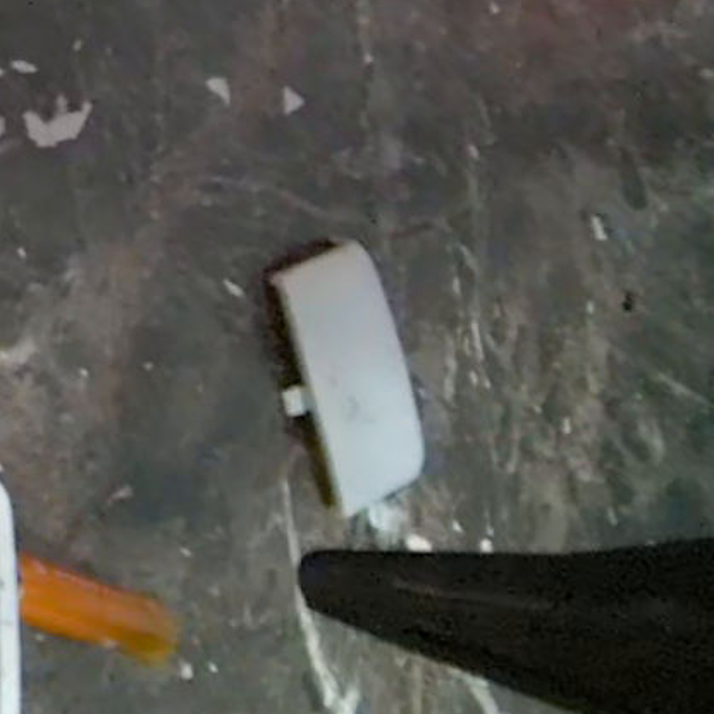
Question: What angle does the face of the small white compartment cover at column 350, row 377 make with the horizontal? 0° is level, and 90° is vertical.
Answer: 5 degrees.

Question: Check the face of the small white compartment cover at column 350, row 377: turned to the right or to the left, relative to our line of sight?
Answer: To the right.

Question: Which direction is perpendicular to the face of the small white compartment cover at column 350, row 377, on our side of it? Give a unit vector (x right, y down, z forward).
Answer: x=0.88, y=0.00, z=-0.48

